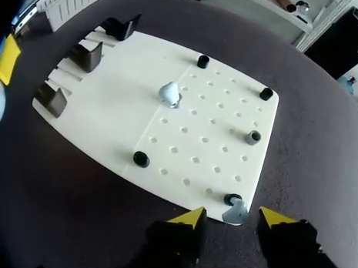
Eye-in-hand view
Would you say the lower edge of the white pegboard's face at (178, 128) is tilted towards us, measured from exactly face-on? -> Yep.
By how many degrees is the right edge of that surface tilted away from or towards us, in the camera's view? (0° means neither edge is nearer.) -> 3° away.
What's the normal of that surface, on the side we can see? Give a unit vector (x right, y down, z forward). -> (0.04, -0.36, -0.93)
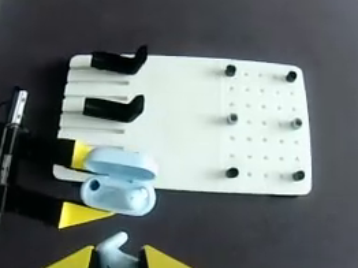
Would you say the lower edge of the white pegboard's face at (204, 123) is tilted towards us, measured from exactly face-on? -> Yep.
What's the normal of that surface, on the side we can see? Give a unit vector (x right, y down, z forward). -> (0.03, -0.27, -0.96)
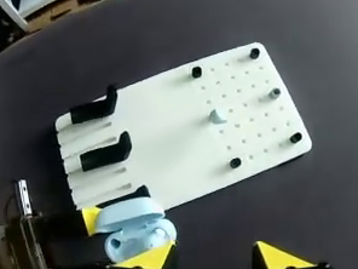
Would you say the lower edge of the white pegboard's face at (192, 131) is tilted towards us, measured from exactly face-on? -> Yep.
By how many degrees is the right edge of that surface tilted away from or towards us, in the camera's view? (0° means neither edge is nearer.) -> 2° towards.
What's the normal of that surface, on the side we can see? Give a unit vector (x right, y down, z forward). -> (-0.09, -0.24, -0.97)
